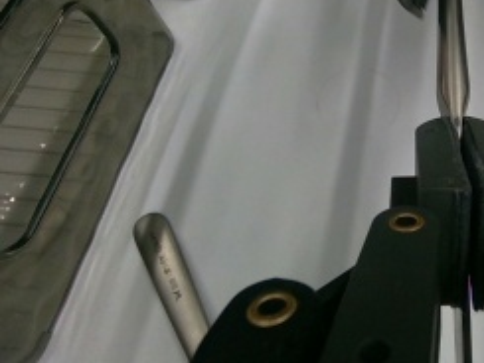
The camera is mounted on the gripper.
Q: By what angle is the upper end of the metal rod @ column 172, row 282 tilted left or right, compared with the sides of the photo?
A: Left by 23 deg.
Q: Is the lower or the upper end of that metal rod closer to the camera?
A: The lower end.
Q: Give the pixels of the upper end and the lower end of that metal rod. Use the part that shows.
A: column 144, row 215 and column 202, row 351
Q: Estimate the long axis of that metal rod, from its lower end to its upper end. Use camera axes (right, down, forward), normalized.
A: [-0.41, -0.81, 0.42]
